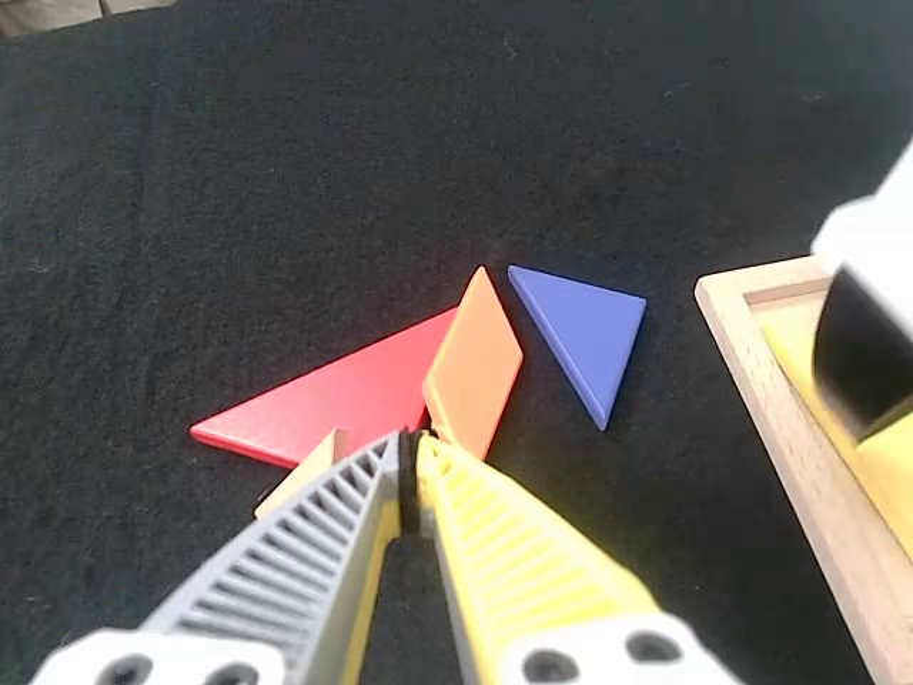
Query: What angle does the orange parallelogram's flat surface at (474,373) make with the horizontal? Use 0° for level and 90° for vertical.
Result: 43 deg
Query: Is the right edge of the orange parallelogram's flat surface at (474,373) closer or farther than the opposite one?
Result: farther
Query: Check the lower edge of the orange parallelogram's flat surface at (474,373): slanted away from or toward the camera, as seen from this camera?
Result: toward
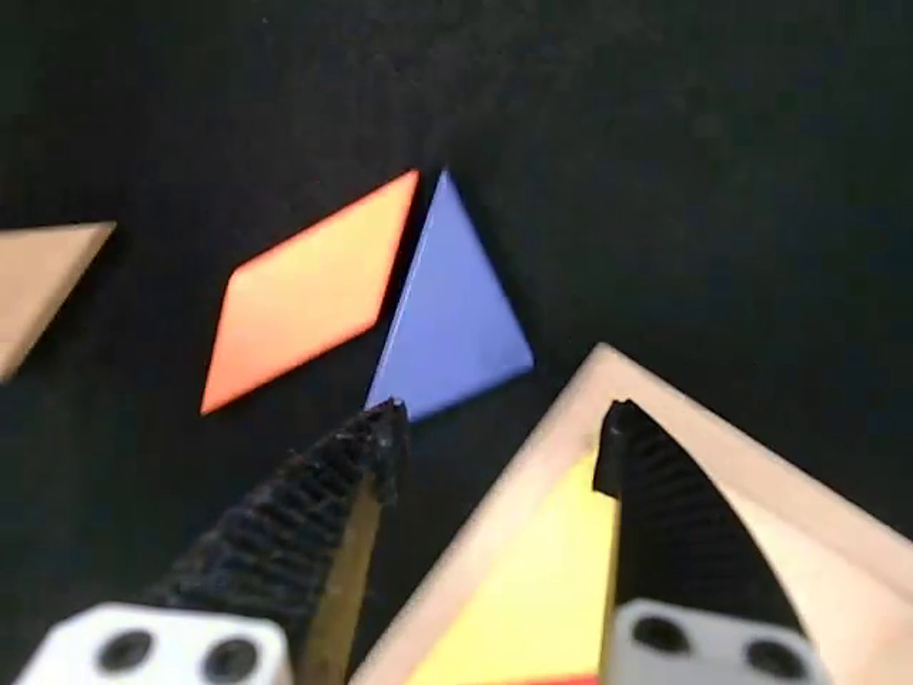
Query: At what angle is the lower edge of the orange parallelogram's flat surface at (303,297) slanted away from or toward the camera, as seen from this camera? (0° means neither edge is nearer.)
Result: 11 deg away
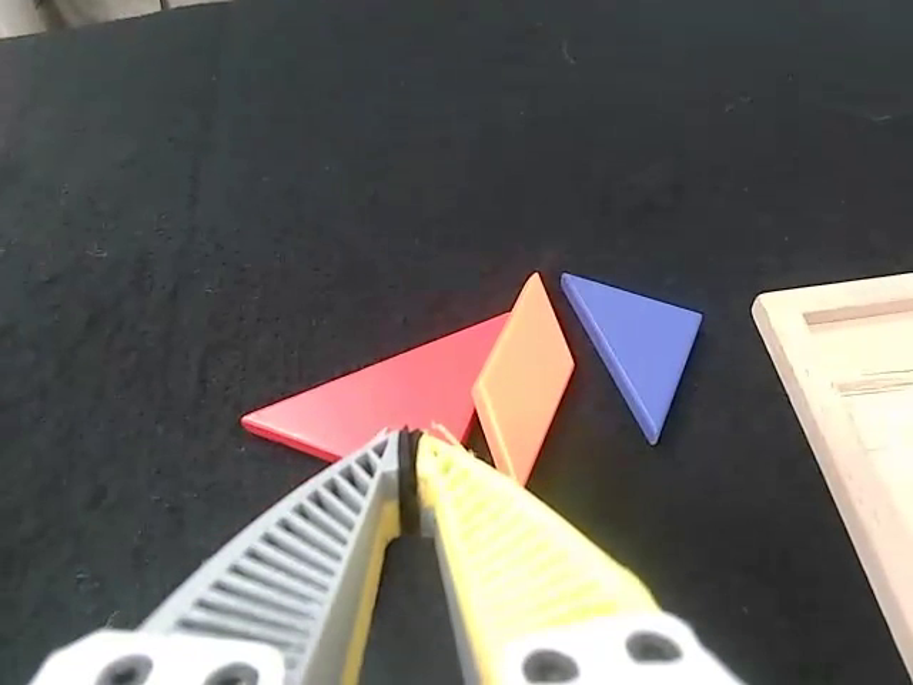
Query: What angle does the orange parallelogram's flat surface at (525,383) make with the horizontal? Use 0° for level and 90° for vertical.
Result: 36 deg
